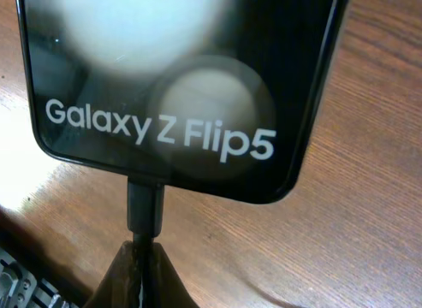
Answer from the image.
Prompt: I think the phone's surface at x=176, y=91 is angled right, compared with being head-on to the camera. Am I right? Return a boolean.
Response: False

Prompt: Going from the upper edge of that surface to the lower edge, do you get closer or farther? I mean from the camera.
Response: Farther.

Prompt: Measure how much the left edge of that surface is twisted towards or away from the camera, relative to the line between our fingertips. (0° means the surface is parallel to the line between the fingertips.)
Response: 19 degrees away from the camera.

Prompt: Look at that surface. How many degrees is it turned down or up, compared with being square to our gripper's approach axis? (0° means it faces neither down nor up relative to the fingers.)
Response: 3 degrees up.

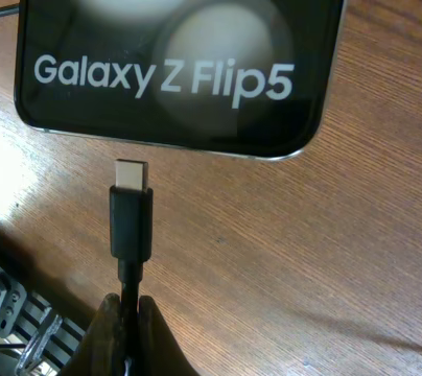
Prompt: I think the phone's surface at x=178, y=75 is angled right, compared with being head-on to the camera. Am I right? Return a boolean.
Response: False

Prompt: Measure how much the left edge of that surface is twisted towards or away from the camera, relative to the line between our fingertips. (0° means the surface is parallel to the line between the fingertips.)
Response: 19 degrees away from the camera.

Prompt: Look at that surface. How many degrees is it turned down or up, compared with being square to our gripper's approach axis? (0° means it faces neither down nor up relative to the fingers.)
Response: 18 degrees up.

